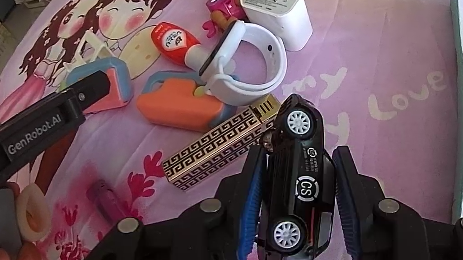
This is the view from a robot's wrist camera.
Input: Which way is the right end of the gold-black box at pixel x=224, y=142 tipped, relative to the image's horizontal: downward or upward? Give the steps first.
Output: Ends: right x=278, y=100; left x=170, y=184
Result: Up
